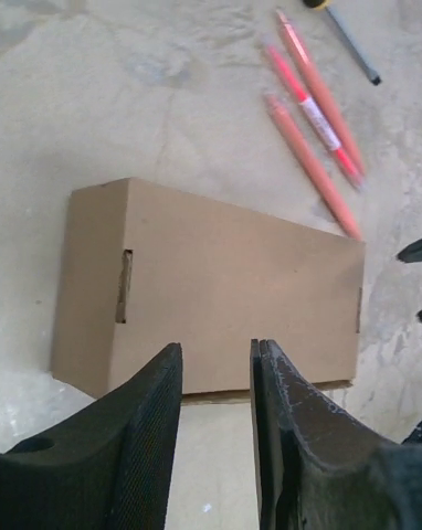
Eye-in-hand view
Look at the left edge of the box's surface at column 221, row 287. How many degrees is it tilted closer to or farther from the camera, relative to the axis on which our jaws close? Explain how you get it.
Normal (right, down, forward): [0.64, 0.00, -0.77]
Line between the fingertips: [1.00, 0.01, -0.07]
Result: closer to the camera by 44°
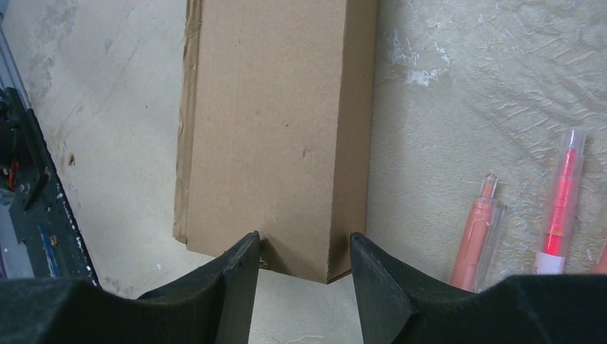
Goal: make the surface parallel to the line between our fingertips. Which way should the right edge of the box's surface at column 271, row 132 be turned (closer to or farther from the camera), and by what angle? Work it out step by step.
Normal (right, down, forward): [-0.49, -0.07, -0.87]
Line between the fingertips: [1.00, 0.00, -0.02]
Result: turn it farther from the camera by 28°
